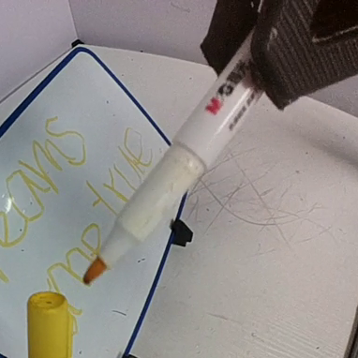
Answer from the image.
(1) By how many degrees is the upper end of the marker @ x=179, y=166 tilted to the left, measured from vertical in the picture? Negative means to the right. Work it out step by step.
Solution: Ends: upper x=264, y=42; lower x=86, y=284
Result: -36
